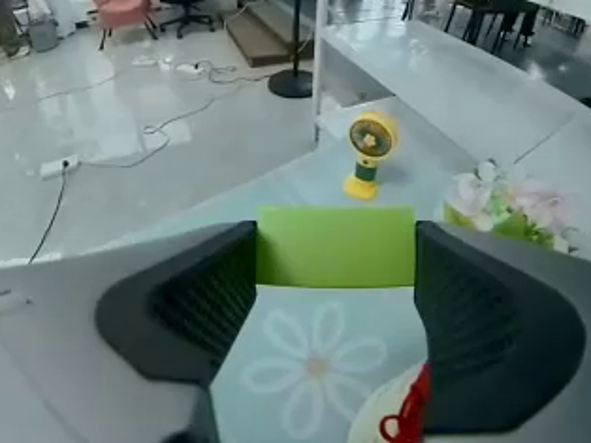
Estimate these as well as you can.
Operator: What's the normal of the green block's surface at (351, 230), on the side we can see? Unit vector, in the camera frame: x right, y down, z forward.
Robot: x=-0.09, y=0.05, z=-0.99
